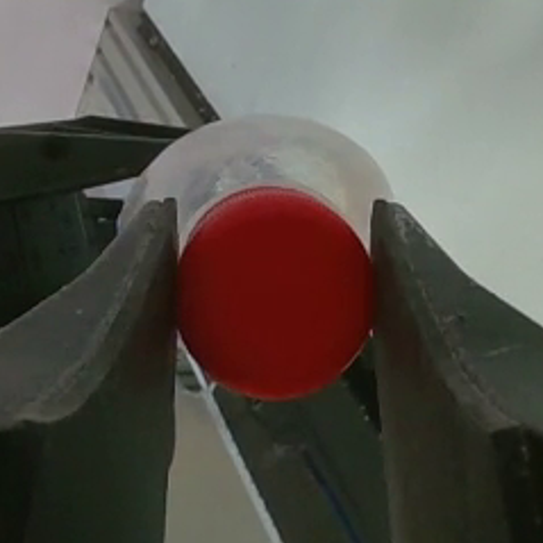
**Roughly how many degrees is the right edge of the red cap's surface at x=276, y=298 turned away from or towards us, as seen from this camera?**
Away by 2°

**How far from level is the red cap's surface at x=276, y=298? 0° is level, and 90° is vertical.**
59°

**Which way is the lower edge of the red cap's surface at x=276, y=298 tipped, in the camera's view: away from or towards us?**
Away

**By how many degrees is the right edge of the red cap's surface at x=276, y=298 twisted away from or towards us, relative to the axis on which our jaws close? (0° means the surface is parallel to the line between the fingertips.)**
Away by 3°

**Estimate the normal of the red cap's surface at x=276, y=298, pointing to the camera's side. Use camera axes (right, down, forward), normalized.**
[0.03, 0.15, -0.99]

